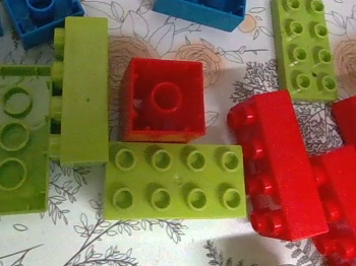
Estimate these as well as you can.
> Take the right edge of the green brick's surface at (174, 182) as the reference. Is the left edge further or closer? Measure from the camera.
closer
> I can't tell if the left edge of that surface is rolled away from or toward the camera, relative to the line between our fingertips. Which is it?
toward the camera
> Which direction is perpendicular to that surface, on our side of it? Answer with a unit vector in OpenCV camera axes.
[0.24, -0.14, -0.96]
